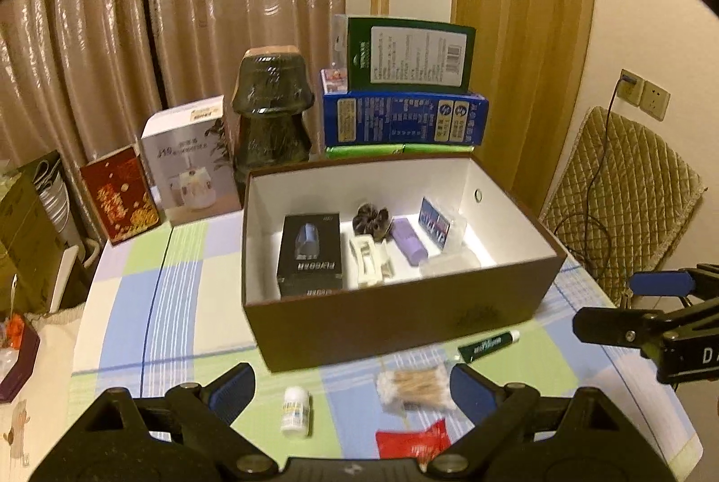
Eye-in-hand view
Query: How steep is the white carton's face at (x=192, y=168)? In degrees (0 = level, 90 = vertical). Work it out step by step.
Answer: Normal (right, down, forward): x=0.33, y=0.62, z=-0.72
Up: x=0.02, y=-0.76, z=-0.65
Result: 90 degrees
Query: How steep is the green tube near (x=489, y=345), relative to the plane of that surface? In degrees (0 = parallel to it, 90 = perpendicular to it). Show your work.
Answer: Ends: left (x=459, y=357); right (x=519, y=333)
Axis, right to left (right, down, forward): x=-0.96, y=0.27, z=-0.13
Other normal: x=0.33, y=0.62, z=-0.72
Result: 3 degrees
